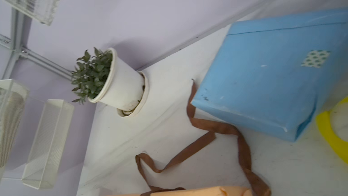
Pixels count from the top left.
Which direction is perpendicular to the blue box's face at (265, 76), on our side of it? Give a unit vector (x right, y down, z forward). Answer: (-0.58, -0.39, -0.72)
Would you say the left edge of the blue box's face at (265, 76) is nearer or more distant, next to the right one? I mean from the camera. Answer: More distant
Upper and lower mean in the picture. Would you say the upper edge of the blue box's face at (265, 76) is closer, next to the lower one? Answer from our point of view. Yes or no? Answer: No
